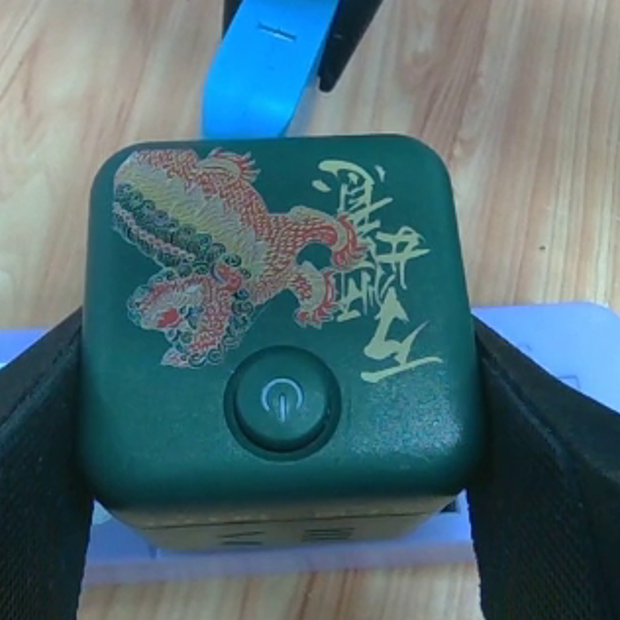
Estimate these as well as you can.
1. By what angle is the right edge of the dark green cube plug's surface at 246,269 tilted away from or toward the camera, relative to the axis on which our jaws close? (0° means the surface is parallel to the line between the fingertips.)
Away from the camera by 2 deg
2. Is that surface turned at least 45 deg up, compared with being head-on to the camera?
No
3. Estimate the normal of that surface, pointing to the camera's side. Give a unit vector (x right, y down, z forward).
(0.05, -0.32, -0.94)
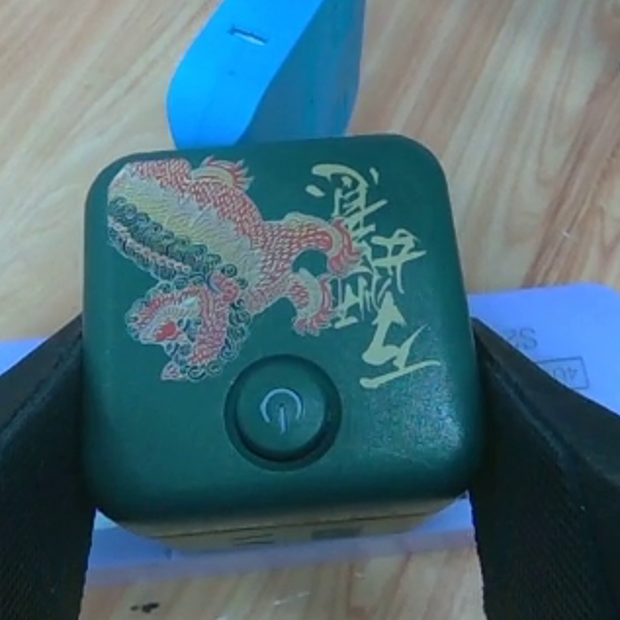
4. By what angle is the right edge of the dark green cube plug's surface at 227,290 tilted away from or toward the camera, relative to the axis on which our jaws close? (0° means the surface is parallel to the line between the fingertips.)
Toward the camera by 1 deg
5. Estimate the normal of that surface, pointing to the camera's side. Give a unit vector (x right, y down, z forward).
(0.00, -0.20, -0.98)
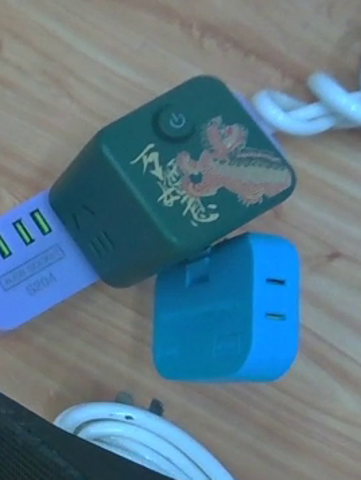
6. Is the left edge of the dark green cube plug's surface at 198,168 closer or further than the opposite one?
Closer
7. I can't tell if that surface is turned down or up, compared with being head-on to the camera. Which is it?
Up
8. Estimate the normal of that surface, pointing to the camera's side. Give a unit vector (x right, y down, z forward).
(0.46, -0.30, -0.84)
